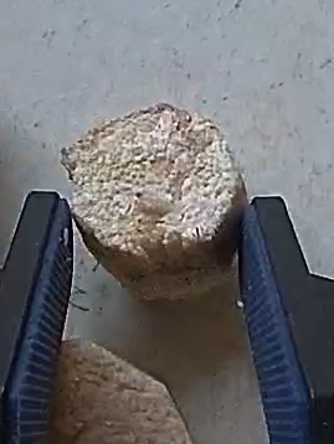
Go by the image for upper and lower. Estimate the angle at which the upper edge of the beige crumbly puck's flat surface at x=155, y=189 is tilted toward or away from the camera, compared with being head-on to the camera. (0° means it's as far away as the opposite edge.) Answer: 28 degrees away from the camera
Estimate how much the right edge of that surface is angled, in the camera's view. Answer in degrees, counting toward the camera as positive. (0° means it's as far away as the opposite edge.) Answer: 10
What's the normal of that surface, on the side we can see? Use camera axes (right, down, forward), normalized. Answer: x=-0.14, y=-0.43, z=-0.89
